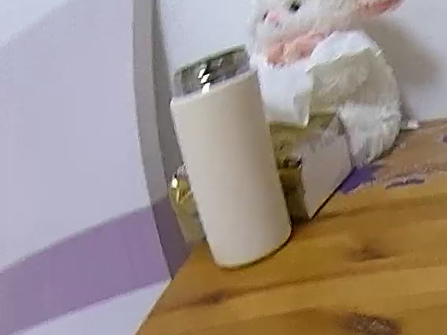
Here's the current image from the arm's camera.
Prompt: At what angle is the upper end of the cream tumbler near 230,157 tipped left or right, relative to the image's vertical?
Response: 12 deg left

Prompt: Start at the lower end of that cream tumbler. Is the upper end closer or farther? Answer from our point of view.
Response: closer

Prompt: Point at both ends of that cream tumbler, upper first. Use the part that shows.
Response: 213,54 and 255,260

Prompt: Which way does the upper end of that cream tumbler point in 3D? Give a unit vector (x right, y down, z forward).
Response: x=-0.28, y=-0.92, z=-0.27

